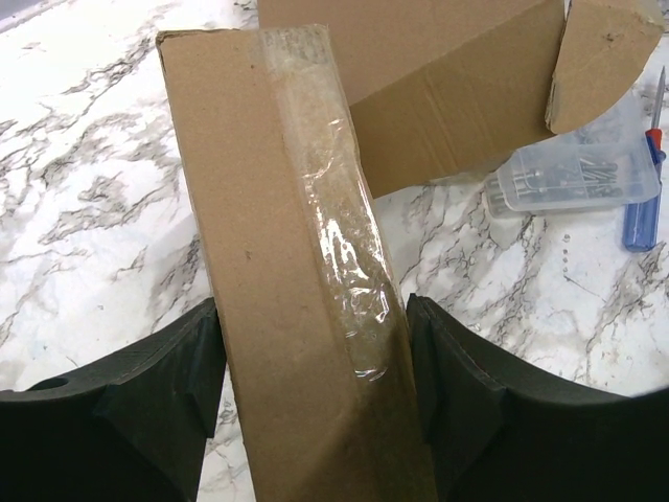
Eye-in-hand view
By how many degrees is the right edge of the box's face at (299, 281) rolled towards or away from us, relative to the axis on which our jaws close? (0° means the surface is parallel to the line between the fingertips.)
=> 10° away from us
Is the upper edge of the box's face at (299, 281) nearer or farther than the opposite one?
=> farther
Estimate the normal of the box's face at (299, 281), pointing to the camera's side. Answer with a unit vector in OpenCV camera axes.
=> (0.16, -0.22, -0.96)
